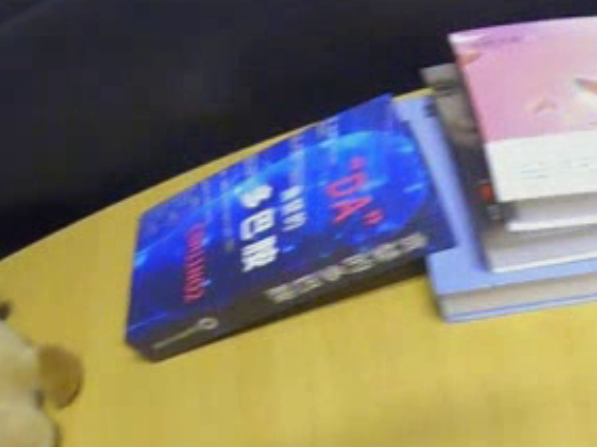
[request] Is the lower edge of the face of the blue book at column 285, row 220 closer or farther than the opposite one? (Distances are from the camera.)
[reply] Closer.
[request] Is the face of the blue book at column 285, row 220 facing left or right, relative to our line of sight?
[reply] Left.
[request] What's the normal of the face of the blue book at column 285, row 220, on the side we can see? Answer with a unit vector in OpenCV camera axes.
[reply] (-0.53, -0.62, -0.58)
